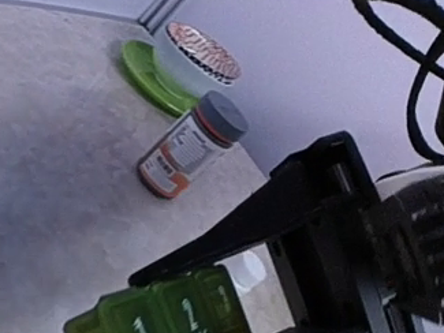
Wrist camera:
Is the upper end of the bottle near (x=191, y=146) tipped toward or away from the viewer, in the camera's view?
Toward.

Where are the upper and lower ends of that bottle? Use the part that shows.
(x=233, y=103) and (x=149, y=189)

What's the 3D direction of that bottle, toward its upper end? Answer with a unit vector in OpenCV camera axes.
x=0.68, y=-0.64, z=-0.36

